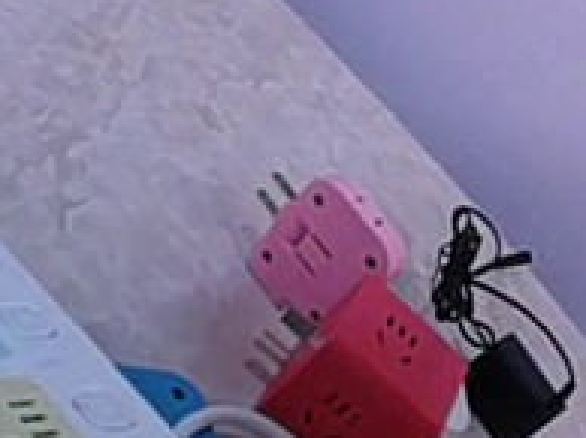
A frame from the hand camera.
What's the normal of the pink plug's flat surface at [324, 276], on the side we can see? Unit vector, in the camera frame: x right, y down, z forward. [-0.52, 0.08, -0.85]
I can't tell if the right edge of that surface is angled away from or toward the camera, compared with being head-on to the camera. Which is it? Toward the camera.
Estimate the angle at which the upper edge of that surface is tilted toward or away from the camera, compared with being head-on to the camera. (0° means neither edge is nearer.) 8 deg toward the camera.
